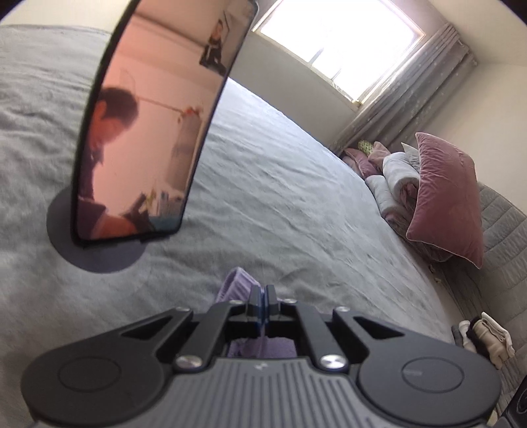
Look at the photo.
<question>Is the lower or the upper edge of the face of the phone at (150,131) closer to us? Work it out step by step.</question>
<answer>Normal (right, down, forward): (0.79, 0.40, -0.47)
Result: The upper edge</answer>
